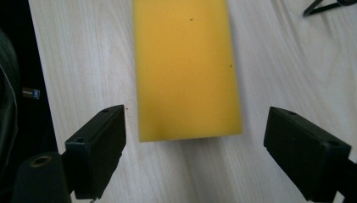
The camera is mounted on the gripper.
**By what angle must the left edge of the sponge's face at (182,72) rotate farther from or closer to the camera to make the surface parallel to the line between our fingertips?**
Turn it closer to the camera by 4 degrees.

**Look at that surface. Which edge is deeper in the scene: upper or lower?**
Upper.

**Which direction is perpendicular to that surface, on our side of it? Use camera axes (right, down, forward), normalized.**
[-0.05, -0.11, -0.99]

